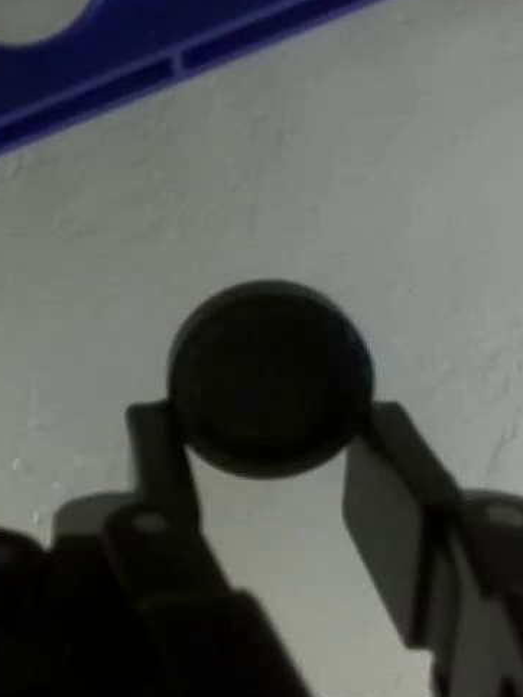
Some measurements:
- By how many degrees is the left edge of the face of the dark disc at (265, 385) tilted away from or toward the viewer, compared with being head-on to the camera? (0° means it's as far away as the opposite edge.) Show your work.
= Normal (right, down, forward): x=0.06, y=-0.05, z=-1.00
Result: toward by 4 deg
